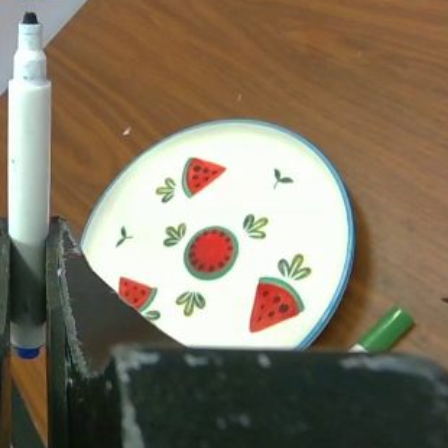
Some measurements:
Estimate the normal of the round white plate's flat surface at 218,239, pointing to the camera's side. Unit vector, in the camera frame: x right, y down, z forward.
(-0.41, -0.41, -0.81)
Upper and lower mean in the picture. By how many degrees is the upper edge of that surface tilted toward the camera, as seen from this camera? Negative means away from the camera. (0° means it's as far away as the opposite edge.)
-26
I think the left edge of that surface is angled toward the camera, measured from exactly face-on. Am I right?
no
